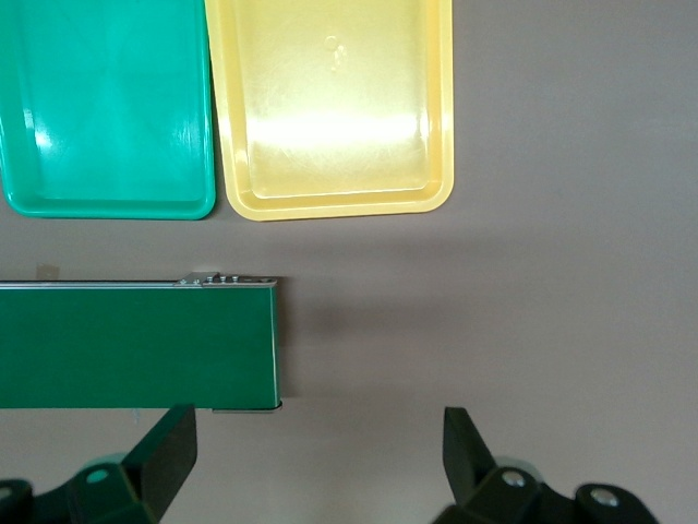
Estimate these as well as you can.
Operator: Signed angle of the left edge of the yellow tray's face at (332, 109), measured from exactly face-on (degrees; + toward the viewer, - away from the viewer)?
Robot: -3
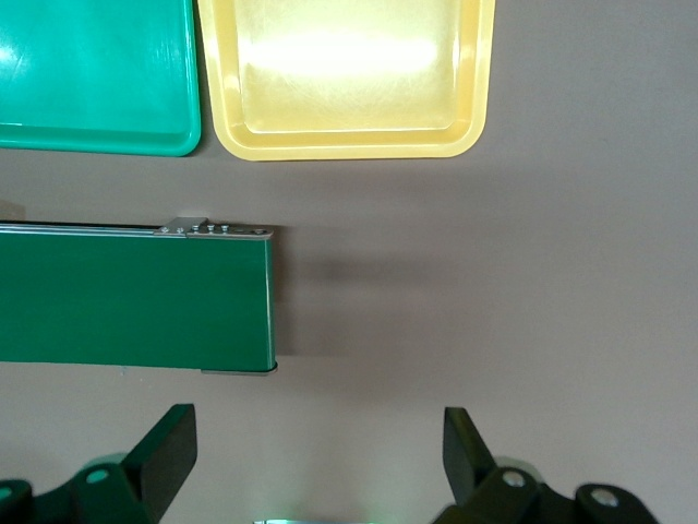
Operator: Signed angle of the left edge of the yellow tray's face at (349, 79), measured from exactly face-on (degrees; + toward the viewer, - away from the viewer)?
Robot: -1
